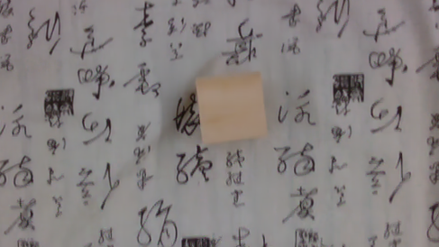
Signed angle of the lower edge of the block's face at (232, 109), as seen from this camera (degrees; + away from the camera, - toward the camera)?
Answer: -4
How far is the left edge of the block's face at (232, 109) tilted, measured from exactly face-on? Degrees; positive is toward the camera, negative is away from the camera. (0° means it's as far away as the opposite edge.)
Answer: 2
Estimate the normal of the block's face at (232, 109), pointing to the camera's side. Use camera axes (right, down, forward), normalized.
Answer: x=0.00, y=-0.03, z=-1.00
